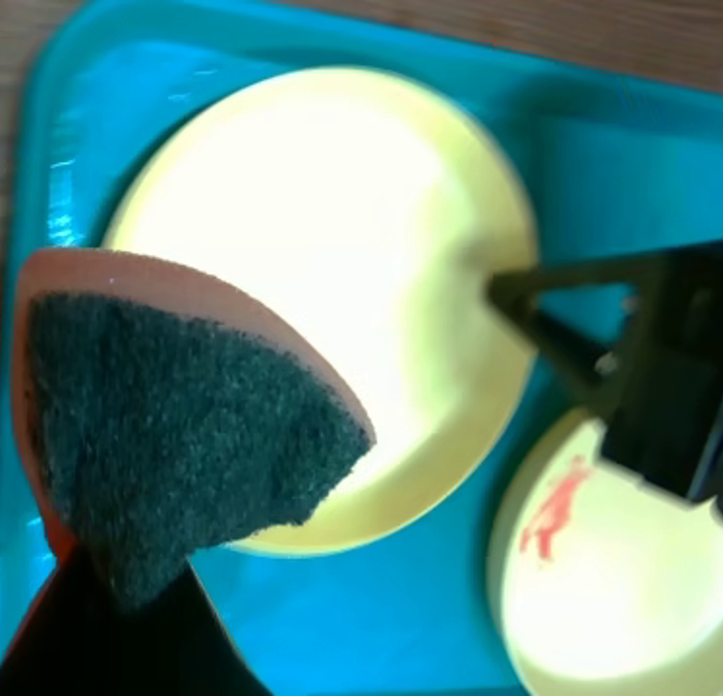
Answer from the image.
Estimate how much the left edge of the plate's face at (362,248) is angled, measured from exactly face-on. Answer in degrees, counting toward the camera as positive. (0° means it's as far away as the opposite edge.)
31

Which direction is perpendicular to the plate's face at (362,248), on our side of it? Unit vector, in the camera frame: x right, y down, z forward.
x=0.51, y=0.17, z=-0.85

